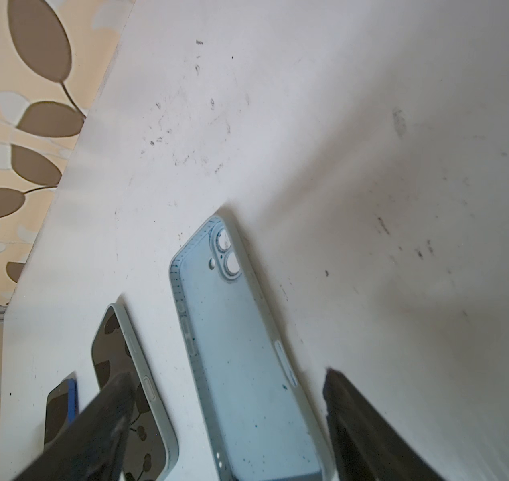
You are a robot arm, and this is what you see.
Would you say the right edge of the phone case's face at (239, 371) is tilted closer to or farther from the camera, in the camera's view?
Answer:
closer to the camera
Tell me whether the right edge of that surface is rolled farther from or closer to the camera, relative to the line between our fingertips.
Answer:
closer to the camera
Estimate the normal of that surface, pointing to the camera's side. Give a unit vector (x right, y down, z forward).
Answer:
x=-0.62, y=-0.11, z=-0.78
